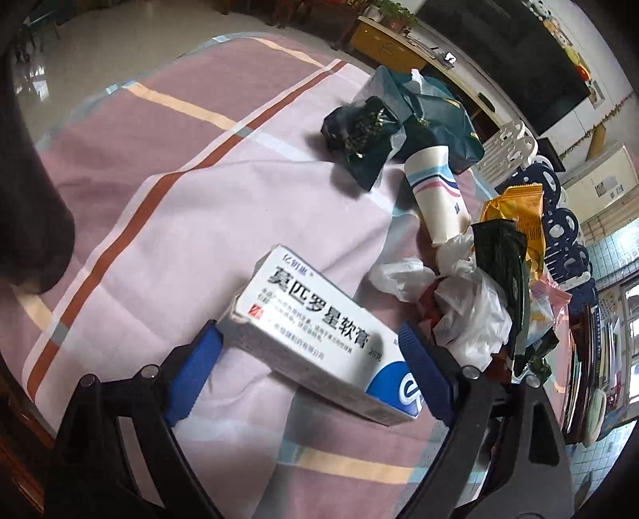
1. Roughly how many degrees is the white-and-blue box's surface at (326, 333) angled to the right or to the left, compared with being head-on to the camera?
To the right by 34°.
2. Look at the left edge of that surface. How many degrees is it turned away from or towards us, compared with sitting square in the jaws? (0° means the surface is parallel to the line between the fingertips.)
Towards us by 29°.
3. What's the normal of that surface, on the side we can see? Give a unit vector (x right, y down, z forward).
(0.53, -0.32, -0.78)
